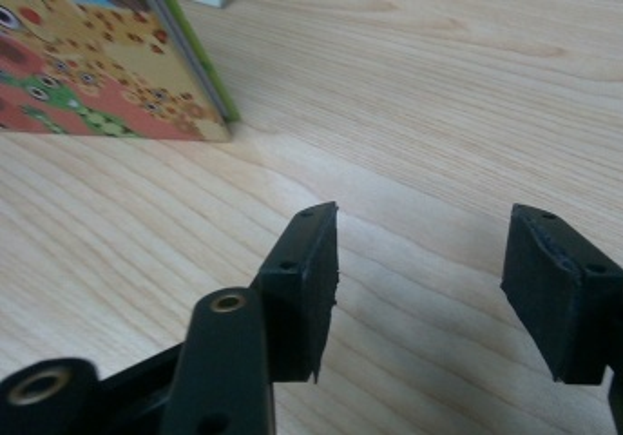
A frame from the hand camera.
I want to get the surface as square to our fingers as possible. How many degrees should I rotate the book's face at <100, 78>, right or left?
Turn it 8° right.
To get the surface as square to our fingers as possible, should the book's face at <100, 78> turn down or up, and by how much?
Turn it 40° up.
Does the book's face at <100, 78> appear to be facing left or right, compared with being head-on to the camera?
Left.
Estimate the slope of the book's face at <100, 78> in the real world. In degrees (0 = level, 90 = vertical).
88°.
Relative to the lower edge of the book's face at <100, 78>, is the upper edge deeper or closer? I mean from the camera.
Closer.
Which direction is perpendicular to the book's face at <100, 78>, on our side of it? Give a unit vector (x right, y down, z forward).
[-0.20, 0.84, -0.50]
